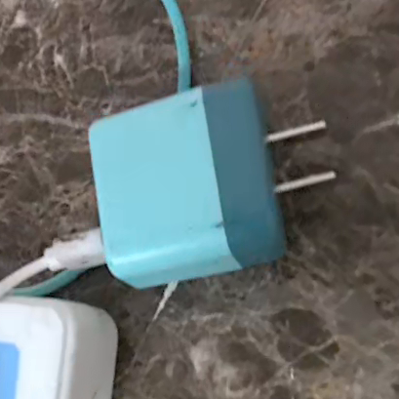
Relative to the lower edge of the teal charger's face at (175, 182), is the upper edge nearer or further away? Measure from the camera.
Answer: Further away
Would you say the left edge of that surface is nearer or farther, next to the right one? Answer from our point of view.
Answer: Farther
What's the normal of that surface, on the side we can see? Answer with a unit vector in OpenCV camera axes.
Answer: x=-0.29, y=-0.24, z=-0.93
